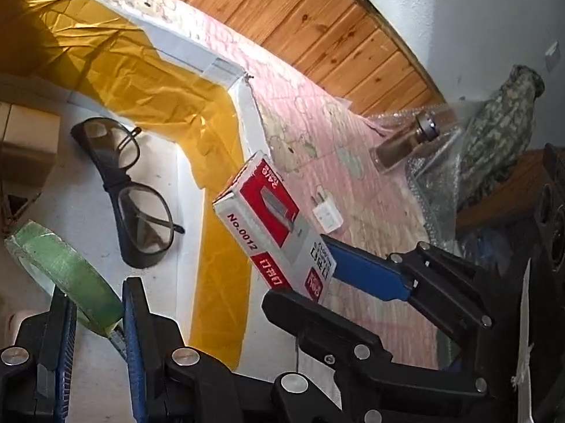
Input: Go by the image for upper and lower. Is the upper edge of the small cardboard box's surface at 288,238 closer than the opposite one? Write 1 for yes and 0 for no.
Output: 0
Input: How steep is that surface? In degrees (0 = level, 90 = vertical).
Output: 6 degrees
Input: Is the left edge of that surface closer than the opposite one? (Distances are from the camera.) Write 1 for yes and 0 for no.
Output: 1
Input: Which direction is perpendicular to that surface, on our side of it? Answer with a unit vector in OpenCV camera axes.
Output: x=0.77, y=-0.30, z=-0.56
